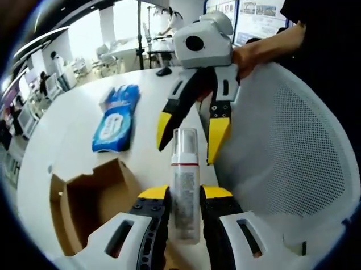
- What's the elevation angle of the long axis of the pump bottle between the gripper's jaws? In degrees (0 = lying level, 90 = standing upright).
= 11°
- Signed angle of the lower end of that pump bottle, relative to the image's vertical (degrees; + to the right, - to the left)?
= 2
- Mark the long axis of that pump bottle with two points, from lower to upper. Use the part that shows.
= x=187, y=244 and x=183, y=127
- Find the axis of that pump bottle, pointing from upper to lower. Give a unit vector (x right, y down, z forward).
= x=0.01, y=0.88, z=-0.48
